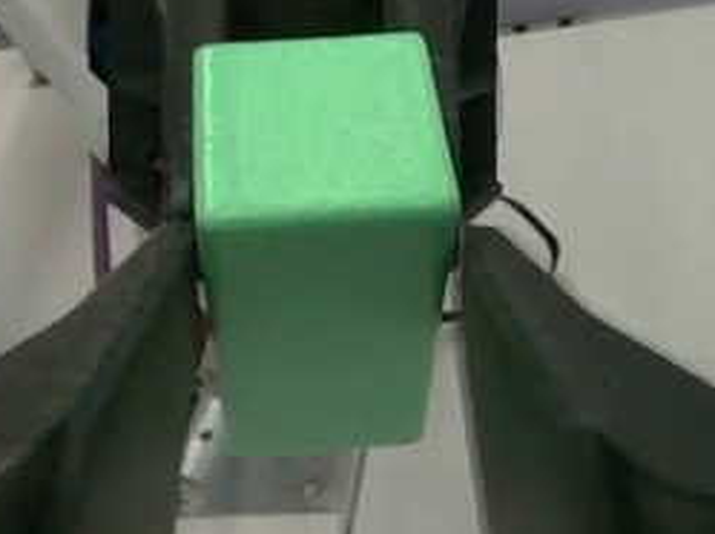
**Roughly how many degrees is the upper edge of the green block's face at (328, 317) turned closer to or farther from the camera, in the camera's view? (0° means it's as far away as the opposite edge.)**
48° closer to the camera

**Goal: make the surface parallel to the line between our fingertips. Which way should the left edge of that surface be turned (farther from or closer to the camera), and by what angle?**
turn it 5° farther from the camera

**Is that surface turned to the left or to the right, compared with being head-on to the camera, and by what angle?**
6° to the right

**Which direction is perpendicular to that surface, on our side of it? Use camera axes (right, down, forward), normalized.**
[0.09, 0.71, -0.70]

